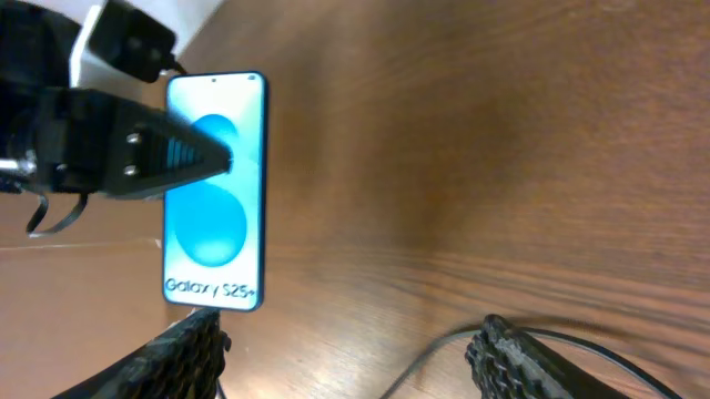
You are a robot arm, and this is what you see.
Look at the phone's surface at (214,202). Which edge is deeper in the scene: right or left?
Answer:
left
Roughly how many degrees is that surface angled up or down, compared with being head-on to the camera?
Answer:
down by 2°
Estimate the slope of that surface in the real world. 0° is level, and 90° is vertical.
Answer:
37°
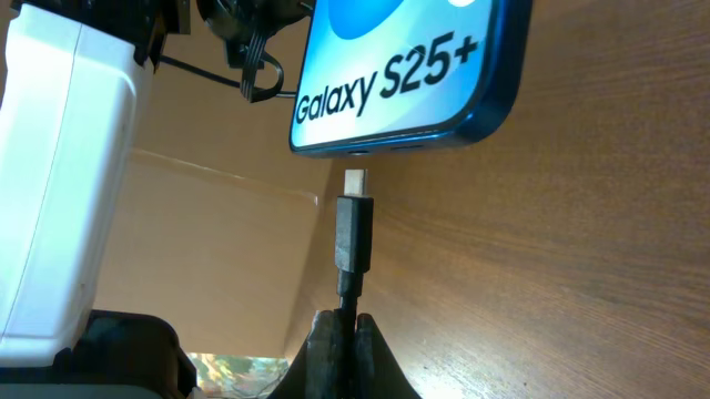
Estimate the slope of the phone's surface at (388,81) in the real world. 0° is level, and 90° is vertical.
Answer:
12°
